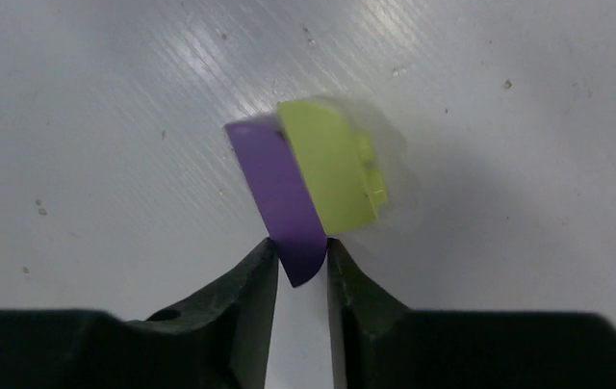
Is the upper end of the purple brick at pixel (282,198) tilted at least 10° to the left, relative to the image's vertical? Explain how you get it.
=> Ends: upper (248,116); lower (315,279)
Result: yep
